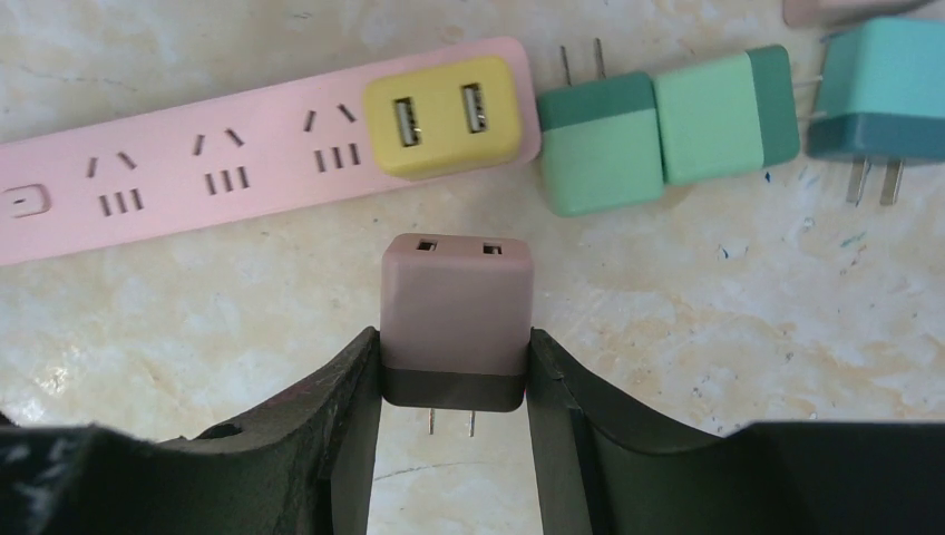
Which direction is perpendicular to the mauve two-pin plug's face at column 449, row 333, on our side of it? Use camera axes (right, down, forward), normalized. x=-0.01, y=0.24, z=-0.97
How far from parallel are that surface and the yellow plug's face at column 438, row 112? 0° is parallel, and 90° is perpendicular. 5 deg
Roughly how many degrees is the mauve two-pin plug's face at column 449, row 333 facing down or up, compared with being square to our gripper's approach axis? Up by 35 deg
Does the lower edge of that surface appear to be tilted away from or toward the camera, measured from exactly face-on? Away from the camera
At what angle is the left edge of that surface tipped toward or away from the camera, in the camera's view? Away from the camera by 3 deg
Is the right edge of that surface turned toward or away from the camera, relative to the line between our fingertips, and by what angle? Toward the camera by 1 deg
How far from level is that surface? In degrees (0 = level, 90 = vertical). 6 deg
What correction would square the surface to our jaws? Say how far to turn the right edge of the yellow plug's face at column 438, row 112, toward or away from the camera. Turn it away from the camera by 2 deg
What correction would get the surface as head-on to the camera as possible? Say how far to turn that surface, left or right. Turn it right by 6 deg
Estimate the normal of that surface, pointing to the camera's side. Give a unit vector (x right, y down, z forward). x=-0.03, y=0.16, z=-0.99
